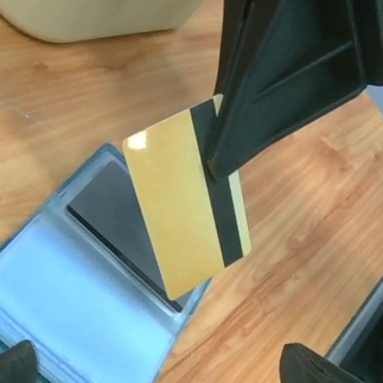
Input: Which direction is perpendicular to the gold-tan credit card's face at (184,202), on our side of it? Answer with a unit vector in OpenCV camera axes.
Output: [0.56, 0.21, -0.80]
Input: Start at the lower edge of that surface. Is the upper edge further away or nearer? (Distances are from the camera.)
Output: nearer
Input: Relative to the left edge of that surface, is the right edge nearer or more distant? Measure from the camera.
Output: more distant
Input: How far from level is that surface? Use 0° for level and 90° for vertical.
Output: 42°
